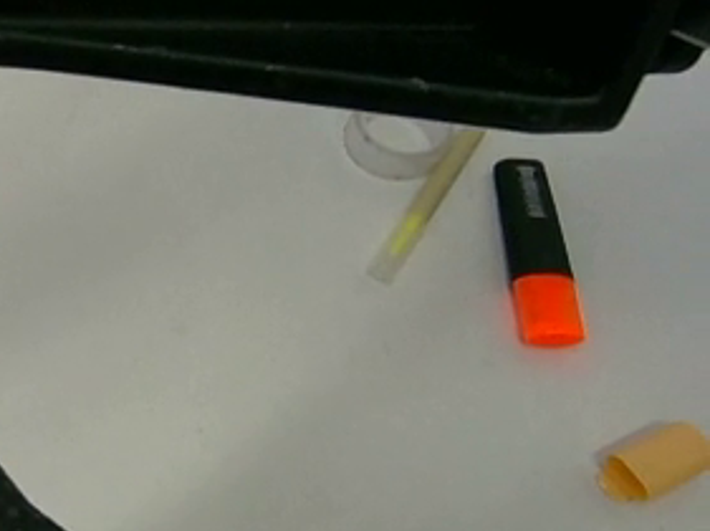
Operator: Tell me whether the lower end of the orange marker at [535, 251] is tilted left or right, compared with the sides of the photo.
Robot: right
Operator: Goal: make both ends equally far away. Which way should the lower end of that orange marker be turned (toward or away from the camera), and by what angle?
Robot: turn it away from the camera by 29°
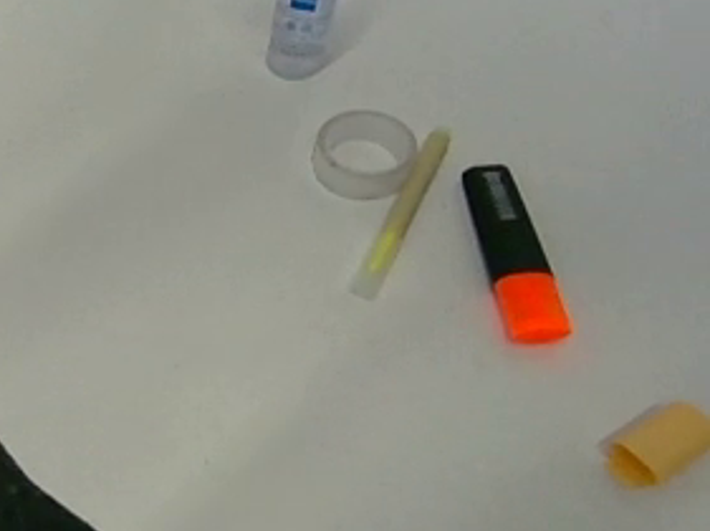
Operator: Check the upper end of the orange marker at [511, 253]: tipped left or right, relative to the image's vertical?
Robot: left
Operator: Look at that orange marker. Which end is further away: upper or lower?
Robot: the upper end
